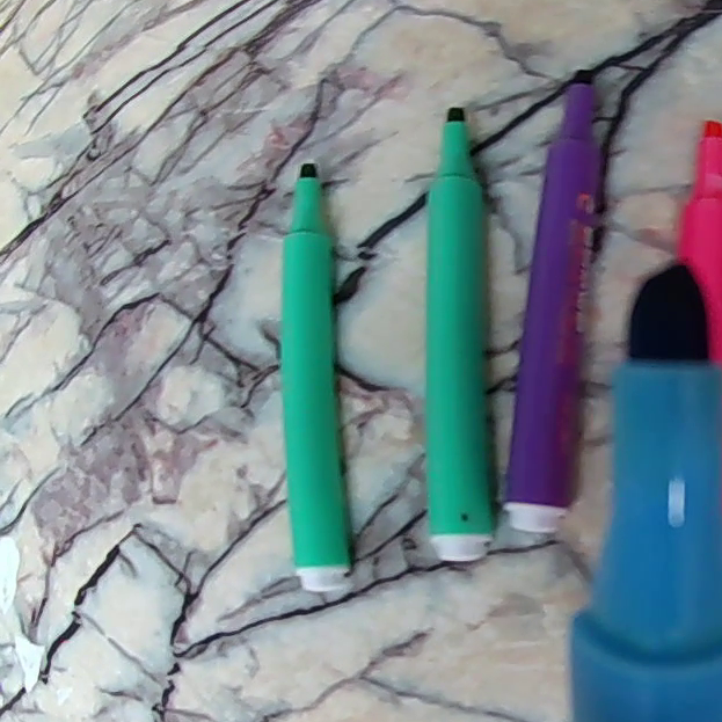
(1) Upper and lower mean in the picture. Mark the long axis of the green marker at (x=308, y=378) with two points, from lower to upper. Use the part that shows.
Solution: (x=328, y=591) and (x=309, y=165)
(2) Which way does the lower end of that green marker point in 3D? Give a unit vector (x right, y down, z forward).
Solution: [0.06, 0.96, -0.29]
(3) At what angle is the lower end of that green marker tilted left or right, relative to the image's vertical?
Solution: right by 3 deg
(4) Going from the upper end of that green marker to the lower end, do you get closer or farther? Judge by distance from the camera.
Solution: closer
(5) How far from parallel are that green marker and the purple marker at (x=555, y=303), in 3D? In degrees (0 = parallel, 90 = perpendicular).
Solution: 13 deg
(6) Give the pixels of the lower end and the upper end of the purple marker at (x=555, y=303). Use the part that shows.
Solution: (x=536, y=533) and (x=583, y=74)
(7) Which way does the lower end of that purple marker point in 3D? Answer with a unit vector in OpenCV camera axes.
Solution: [-0.14, 0.98, -0.17]
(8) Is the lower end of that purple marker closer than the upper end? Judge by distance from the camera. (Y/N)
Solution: Y
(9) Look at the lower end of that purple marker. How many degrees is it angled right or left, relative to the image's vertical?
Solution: left by 6 deg
